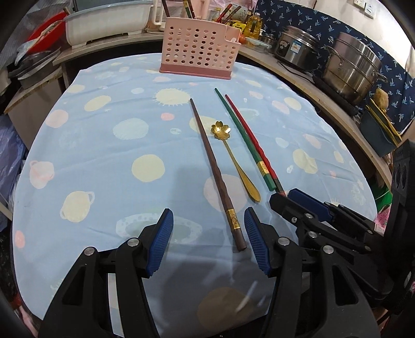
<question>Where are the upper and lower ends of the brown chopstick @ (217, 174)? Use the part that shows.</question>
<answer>(190, 98) and (242, 250)</answer>
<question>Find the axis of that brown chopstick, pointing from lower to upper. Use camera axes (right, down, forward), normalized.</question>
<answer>x=-0.24, y=-0.79, z=0.57</answer>
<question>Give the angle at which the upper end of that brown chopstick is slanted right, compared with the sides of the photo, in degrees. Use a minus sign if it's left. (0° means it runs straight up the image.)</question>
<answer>-19</answer>
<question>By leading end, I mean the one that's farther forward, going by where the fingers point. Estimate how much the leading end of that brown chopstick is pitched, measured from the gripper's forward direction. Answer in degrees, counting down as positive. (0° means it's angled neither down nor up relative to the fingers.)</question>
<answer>-39</answer>
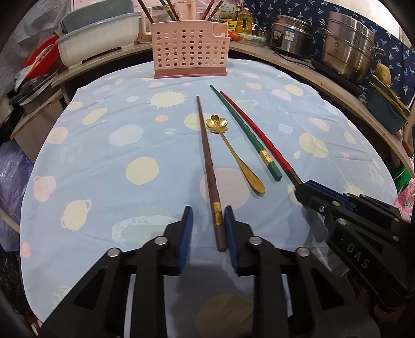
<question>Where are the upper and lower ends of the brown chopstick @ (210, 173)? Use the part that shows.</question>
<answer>(197, 96) and (222, 251)</answer>
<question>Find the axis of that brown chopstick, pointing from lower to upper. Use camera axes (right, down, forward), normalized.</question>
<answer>x=-0.12, y=-0.76, z=0.63</answer>
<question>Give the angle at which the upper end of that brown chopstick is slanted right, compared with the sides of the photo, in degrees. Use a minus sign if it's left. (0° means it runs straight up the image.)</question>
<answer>-9</answer>
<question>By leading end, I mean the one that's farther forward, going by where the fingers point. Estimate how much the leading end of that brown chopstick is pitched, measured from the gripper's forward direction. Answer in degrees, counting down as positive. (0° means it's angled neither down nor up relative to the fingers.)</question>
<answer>-35</answer>
